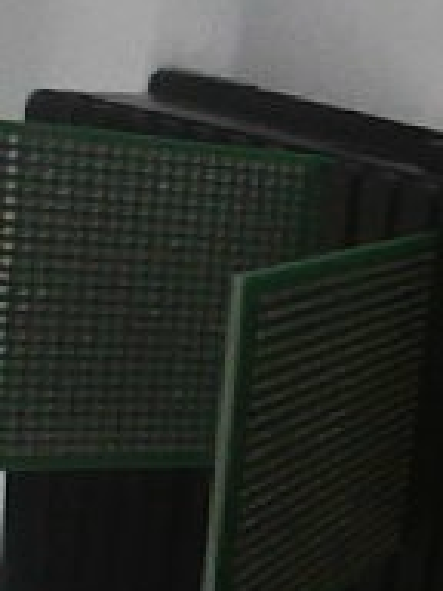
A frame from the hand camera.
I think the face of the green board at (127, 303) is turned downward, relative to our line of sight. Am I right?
Yes.
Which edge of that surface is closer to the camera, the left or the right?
The left edge.
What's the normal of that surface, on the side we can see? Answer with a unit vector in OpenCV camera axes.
[0.30, 0.18, -0.94]
